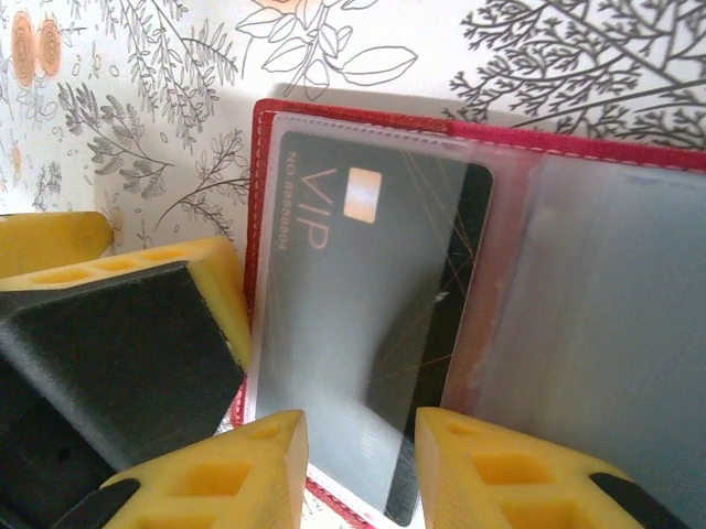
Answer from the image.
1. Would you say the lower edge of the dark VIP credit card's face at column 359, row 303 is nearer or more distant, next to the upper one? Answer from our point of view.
more distant
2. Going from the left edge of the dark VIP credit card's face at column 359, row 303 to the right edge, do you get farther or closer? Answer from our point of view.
closer
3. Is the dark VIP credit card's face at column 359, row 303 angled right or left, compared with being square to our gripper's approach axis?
left
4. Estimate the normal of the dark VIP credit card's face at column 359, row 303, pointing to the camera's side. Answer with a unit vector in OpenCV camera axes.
(-0.61, 0.14, -0.78)
